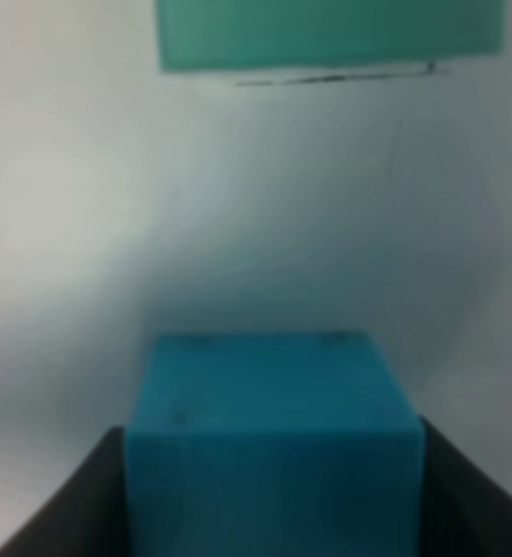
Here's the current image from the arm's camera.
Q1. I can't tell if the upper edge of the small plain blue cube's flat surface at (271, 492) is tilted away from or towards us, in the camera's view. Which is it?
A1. Towards us.

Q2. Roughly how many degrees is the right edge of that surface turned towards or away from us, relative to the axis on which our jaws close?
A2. 0°.

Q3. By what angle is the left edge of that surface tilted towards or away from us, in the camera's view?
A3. 6° towards us.

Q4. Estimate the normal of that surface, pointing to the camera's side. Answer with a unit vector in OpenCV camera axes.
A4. (0.07, 0.25, -0.97)

